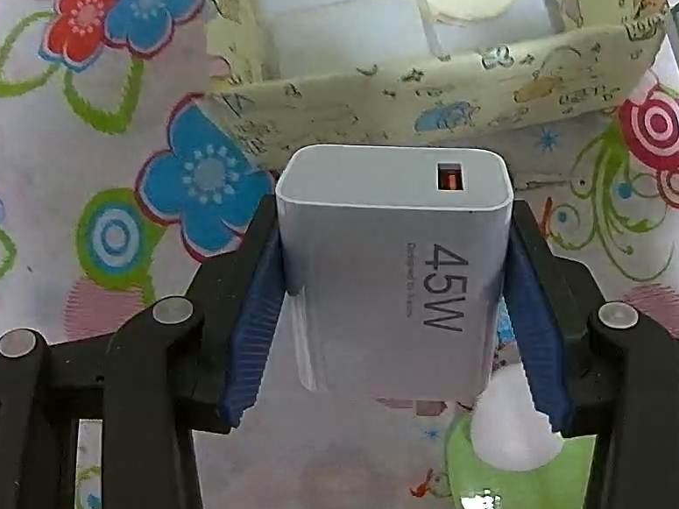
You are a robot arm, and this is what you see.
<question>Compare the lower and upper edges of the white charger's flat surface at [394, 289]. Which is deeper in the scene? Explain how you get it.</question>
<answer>Normal (right, down, forward): (-0.18, 0.56, -0.81)
Result: the lower edge</answer>
